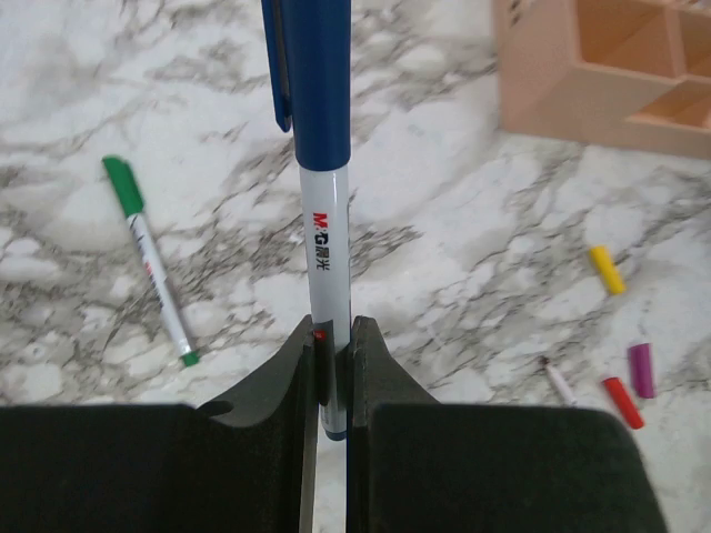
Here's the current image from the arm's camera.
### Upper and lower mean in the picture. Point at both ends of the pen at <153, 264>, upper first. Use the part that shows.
<114, 155> and <189, 365>

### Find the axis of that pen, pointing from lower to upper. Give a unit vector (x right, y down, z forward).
x=-0.37, y=-0.92, z=0.09

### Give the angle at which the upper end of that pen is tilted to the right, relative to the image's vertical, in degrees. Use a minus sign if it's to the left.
-20

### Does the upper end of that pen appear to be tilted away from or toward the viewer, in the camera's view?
away

